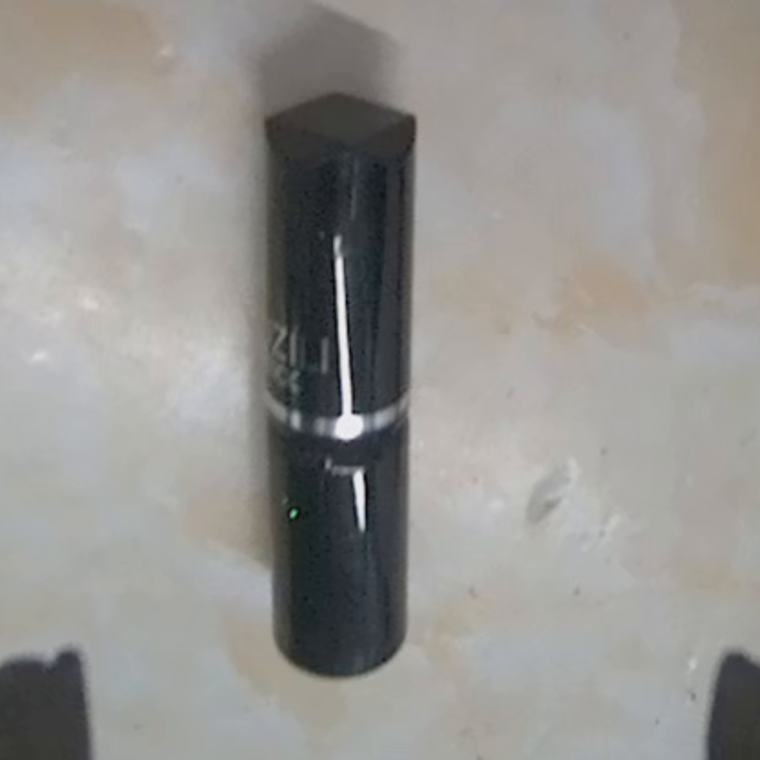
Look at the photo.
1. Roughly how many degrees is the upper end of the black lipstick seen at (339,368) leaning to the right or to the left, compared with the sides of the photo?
1 degree right
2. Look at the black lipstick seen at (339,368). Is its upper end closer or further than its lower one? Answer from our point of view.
closer
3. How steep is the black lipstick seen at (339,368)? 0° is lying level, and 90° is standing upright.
0 degrees
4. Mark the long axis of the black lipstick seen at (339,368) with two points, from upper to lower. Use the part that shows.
(344,94) and (333,675)
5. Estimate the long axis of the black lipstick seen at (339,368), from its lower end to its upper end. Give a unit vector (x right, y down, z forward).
[0.03, -0.86, -0.51]
